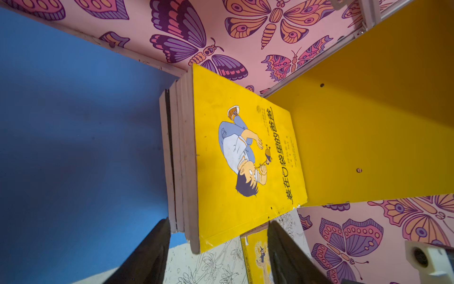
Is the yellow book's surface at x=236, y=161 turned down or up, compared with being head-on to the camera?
up
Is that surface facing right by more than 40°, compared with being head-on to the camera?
yes
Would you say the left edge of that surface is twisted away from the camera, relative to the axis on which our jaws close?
no
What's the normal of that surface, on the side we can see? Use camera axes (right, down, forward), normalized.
x=0.71, y=-0.20, z=-0.67
